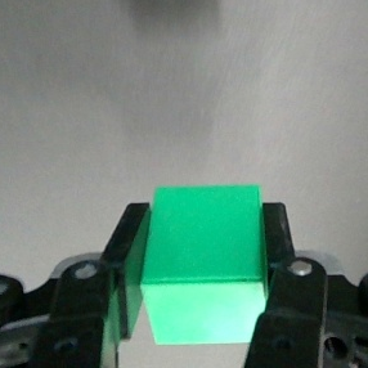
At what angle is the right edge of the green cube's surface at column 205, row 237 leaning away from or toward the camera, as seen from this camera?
4° toward the camera

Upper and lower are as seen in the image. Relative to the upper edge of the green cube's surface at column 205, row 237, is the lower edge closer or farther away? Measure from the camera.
closer

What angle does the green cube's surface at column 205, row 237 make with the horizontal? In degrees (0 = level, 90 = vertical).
86°

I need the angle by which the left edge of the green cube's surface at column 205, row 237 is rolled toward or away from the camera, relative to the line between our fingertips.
0°

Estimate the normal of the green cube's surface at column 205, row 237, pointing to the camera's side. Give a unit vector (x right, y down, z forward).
[-0.08, -0.67, -0.74]

